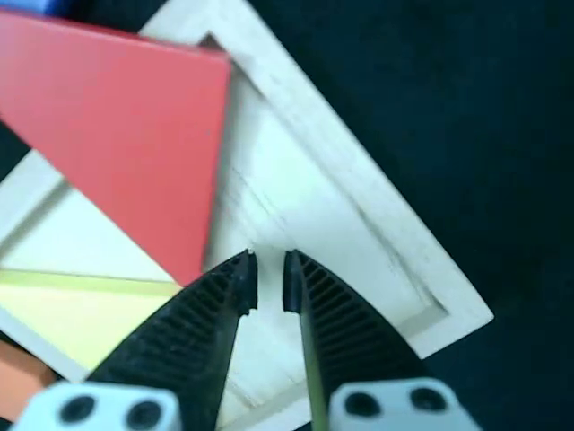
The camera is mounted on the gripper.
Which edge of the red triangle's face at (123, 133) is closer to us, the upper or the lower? The upper edge.
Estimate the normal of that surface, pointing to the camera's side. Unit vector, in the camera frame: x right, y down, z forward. (-0.01, 0.47, -0.88)
